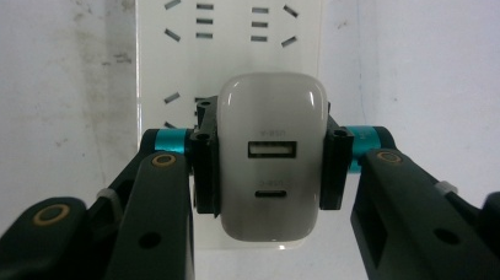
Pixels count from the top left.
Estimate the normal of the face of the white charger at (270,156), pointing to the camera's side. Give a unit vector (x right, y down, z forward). x=0.02, y=0.23, z=-0.97
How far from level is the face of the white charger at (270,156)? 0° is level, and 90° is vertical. 7°
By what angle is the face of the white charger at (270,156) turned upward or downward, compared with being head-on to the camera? 17° down
